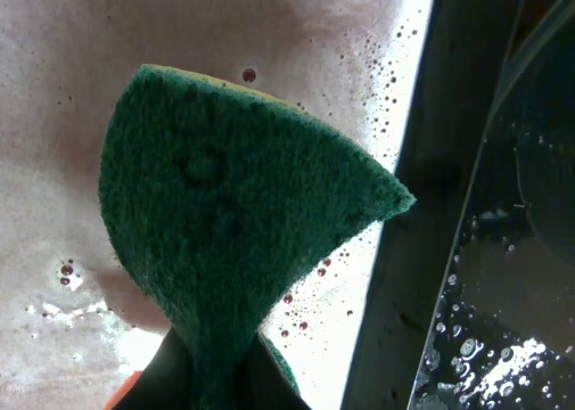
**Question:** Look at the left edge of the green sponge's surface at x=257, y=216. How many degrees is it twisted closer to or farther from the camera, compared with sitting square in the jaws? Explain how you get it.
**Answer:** Normal (right, down, forward): x=0.30, y=0.03, z=-0.95
Line between the fingertips: x=0.98, y=0.01, z=0.19
Result: 6 degrees closer

